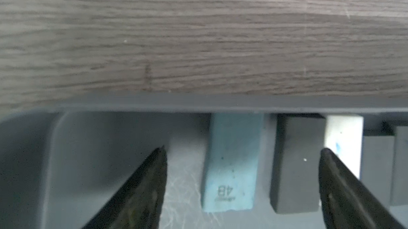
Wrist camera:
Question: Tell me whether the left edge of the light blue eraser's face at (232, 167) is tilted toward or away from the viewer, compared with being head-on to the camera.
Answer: Toward the viewer

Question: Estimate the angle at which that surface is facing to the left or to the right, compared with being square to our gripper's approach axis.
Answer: 17 degrees to the right

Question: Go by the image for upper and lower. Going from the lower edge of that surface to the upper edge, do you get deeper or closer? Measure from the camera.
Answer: Closer

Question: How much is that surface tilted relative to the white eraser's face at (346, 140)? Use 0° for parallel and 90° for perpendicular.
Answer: 2 degrees

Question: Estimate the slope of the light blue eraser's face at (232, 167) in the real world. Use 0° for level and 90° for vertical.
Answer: 3 degrees

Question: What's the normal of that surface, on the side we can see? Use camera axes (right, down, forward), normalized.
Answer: [0.08, 0.29, -0.95]

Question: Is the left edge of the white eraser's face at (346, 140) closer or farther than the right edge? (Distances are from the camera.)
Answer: Closer

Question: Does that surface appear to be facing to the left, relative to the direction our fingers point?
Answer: No

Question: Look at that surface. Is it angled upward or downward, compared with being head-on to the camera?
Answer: Downward

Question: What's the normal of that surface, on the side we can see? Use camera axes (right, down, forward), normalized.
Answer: [0.09, 0.32, -0.94]

